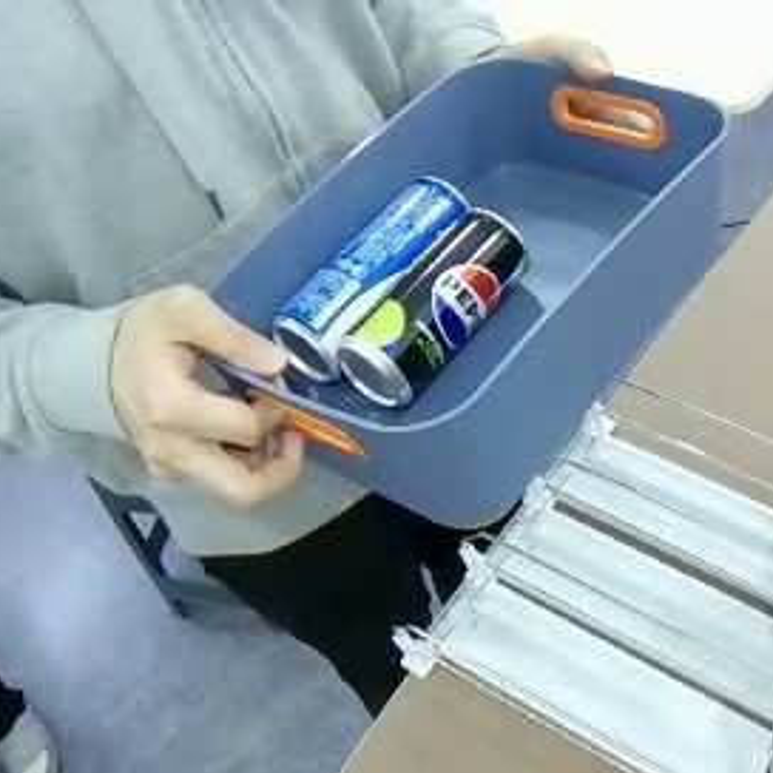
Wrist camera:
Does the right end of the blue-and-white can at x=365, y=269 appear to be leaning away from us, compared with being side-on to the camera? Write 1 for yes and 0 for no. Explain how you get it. Ends: right x=452, y=186; left x=282, y=356
Axis, left to right (right, down, forward): (0.62, -0.69, 0.37)
Result: 1
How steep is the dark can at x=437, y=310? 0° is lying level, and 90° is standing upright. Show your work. Ends: upper x=514, y=230; lower x=361, y=392
Axis, lower to upper (right, down, forward): (0.60, -0.68, 0.41)
Up: (-0.32, -0.64, -0.70)
Result: 3 degrees
